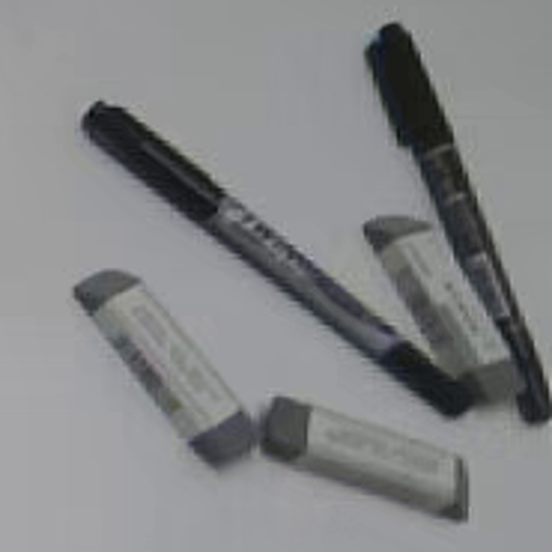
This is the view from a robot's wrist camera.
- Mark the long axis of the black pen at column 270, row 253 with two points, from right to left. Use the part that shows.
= column 464, row 410 and column 91, row 108
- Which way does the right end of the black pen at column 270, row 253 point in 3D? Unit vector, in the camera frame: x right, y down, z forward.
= [0.74, 0.67, 0.08]
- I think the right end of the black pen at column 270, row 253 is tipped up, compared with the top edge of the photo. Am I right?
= No
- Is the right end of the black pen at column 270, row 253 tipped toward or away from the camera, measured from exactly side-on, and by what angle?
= 4 deg away from the camera
